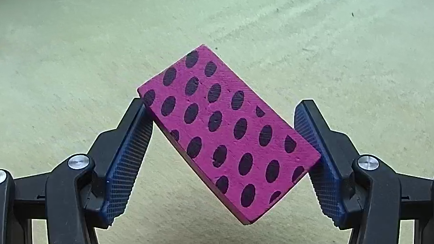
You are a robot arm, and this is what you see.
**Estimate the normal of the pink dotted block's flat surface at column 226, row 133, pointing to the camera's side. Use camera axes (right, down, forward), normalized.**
x=-0.07, y=-0.33, z=-0.94

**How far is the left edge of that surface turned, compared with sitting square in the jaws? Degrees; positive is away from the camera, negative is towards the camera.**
4

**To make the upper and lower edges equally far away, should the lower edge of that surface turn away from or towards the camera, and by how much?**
Turn it away from the camera by 17 deg

